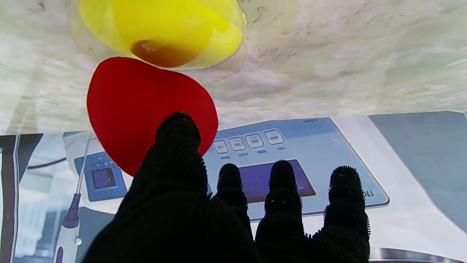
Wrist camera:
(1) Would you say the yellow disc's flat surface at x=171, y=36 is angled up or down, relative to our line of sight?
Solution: down
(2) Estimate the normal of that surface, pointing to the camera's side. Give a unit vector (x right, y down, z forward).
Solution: [0.02, 0.98, -0.18]
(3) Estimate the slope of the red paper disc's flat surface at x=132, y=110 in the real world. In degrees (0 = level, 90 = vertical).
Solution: 85°
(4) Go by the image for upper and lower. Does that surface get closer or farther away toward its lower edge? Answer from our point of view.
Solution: closer
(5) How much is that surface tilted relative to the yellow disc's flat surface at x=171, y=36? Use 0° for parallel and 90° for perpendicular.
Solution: 86°
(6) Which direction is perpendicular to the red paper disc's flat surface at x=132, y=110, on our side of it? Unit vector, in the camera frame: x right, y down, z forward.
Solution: [0.51, -0.09, -0.85]
